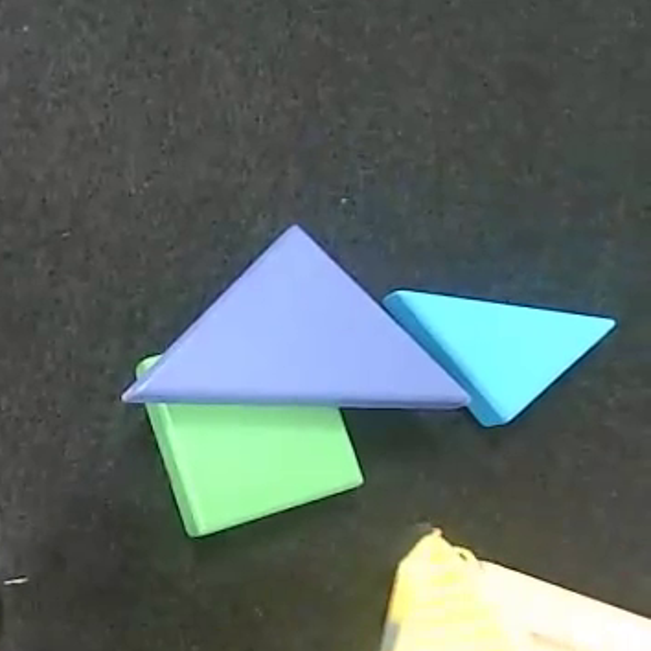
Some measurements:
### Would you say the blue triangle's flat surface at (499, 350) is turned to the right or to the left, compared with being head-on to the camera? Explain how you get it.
Normal (right, down, forward): [0.41, -0.22, -0.89]
Result: Right

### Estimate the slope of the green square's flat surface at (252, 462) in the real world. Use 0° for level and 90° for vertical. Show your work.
Normal (right, down, forward): [0.40, -0.22, -0.89]
Up: [0.40, -0.24, -0.89]
Result: 1 degree

